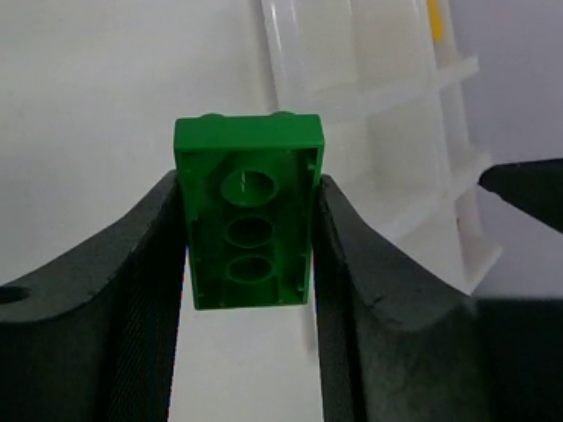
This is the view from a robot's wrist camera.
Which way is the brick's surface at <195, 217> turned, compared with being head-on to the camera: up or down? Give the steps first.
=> Normal (right, down, forward): [0.09, 0.72, -0.69]
Result: Down.
